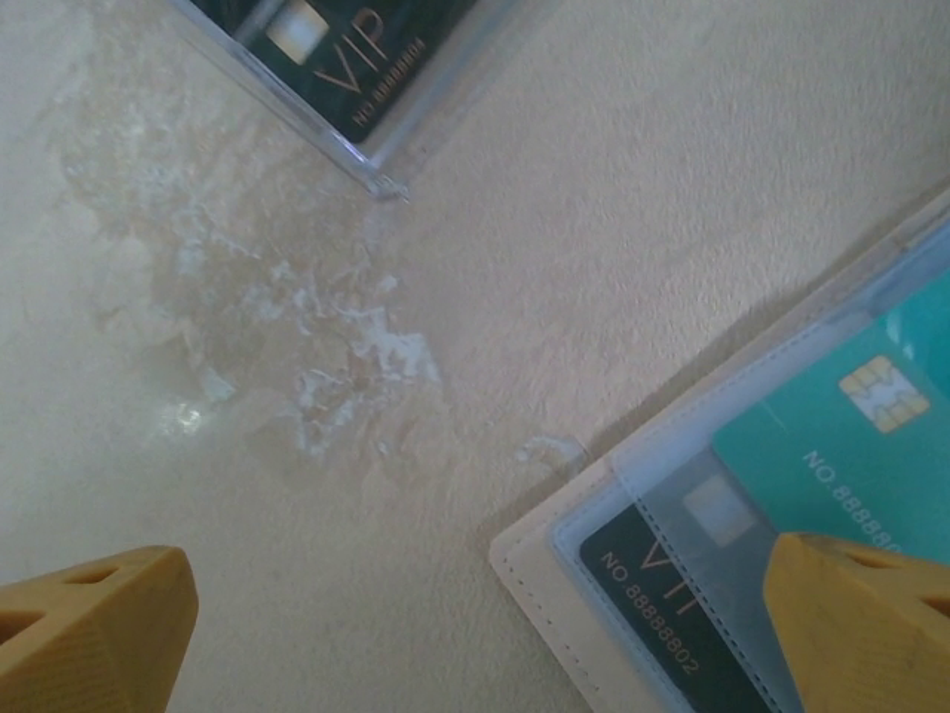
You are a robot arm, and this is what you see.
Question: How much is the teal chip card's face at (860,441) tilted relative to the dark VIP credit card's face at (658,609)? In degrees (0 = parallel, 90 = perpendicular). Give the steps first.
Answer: Normal (right, down, forward): (-0.35, -0.14, -0.93)
Other normal: (-0.36, -0.15, -0.92)
Result: 1°.

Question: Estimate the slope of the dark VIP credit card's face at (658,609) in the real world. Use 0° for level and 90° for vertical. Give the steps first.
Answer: Normal (right, down, forward): (-0.36, -0.15, -0.92)
Up: (-0.28, -0.14, -0.95)
Result: 5°.

